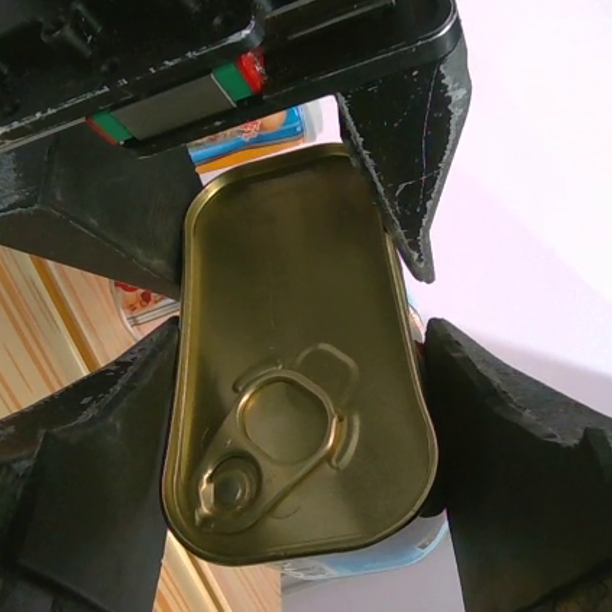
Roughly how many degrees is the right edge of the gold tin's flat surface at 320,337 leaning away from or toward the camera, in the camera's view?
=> toward the camera by 12°
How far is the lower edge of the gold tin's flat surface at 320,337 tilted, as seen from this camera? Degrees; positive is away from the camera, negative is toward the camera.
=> -25
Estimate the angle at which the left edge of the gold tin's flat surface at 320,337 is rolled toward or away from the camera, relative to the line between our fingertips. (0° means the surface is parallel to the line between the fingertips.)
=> away from the camera by 11°
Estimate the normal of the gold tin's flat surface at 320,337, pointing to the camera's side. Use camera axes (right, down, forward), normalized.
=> [-0.21, -0.46, -0.86]
